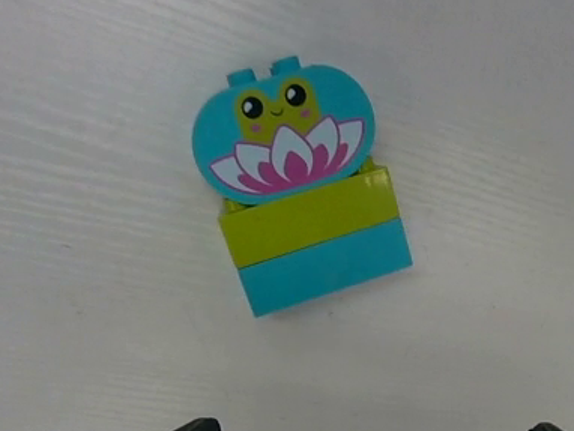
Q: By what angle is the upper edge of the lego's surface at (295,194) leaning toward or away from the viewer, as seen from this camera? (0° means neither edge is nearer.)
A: 5 degrees toward the viewer.
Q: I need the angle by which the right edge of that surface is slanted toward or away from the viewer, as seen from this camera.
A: 5 degrees away from the viewer.
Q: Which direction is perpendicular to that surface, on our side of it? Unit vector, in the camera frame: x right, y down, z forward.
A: (0.08, 0.12, -0.99)
